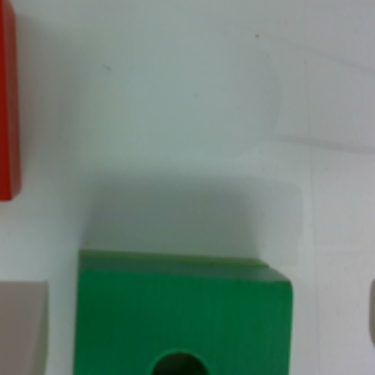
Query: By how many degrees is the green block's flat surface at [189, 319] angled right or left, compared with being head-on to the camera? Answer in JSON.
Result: {"direction": "right", "degrees": 9}
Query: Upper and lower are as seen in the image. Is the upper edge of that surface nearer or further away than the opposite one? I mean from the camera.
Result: nearer
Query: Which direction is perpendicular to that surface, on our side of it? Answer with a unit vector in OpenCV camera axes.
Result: [0.15, 0.10, -0.98]
